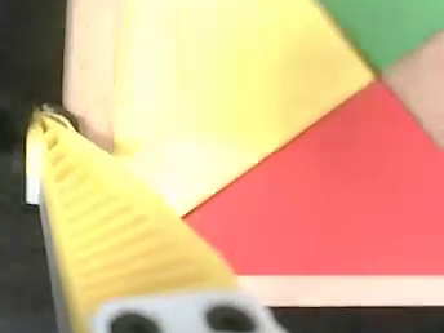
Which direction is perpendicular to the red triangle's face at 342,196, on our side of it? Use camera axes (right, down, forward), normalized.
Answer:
(0.28, 0.54, -0.80)
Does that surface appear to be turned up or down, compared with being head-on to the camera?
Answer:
down
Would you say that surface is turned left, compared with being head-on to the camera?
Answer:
no
